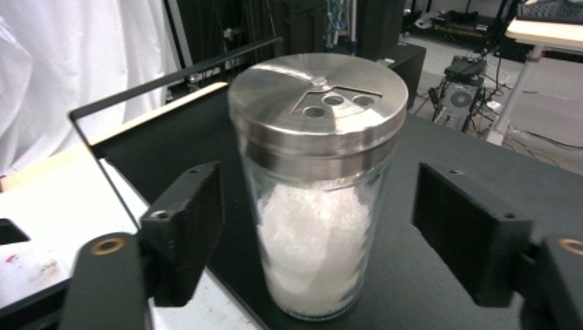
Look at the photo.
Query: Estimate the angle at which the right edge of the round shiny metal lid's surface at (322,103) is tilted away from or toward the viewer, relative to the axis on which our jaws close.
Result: 2 deg toward the viewer.
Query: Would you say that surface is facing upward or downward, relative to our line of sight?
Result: Upward.
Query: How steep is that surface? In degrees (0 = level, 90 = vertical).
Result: 1 deg.
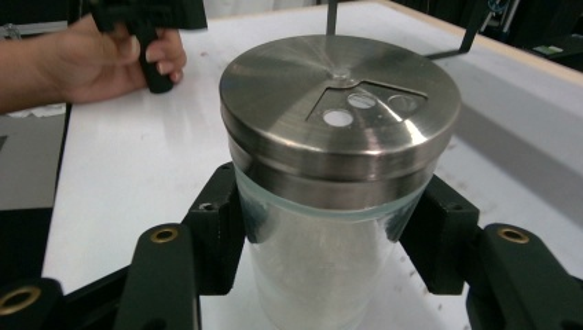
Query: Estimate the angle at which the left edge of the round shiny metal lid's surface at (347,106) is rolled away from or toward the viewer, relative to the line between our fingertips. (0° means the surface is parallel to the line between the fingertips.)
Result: 1 deg away from the viewer.
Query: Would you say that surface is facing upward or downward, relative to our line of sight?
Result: Upward.
